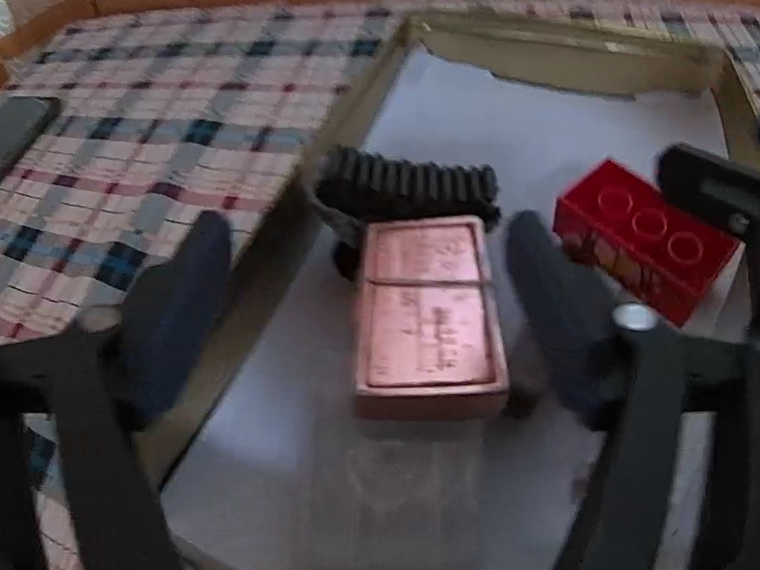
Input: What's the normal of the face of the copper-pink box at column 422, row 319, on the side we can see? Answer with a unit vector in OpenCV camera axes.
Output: [-0.05, -0.65, -0.76]
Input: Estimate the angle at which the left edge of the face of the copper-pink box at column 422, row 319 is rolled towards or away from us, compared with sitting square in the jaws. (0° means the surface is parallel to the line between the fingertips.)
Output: away by 5 degrees
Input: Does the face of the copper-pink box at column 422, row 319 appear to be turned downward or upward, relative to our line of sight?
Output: up
